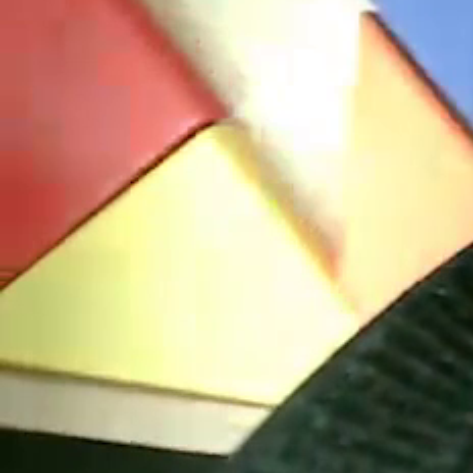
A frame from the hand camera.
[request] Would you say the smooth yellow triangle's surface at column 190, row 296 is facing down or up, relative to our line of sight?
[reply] Down
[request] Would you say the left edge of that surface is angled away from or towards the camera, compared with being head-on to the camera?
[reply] Away
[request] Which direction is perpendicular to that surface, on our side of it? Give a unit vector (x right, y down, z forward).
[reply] [-0.42, 0.25, -0.87]
